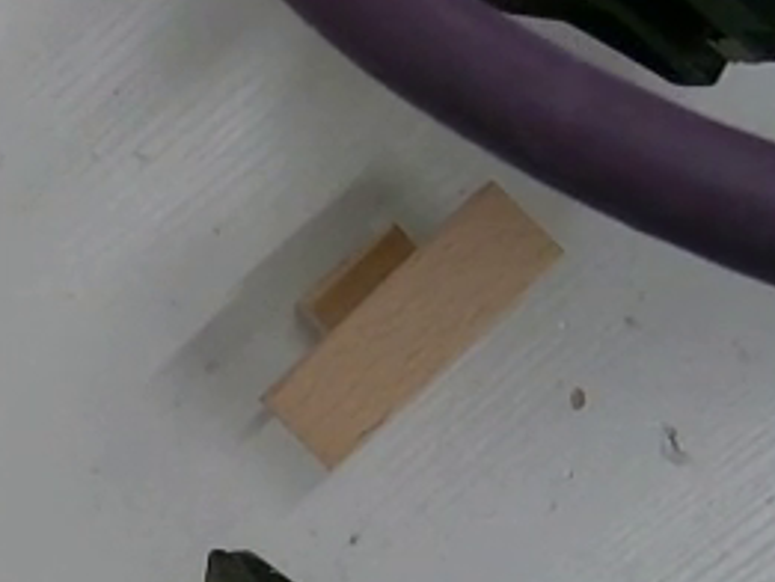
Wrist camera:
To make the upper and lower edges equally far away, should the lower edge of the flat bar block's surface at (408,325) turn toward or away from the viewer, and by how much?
turn it away from the viewer by 2 degrees

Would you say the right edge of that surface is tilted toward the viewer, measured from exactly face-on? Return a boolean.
false

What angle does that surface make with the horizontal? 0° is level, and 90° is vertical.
1 degree

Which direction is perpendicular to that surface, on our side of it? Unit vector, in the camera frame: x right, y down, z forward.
[0.18, -0.06, -0.98]

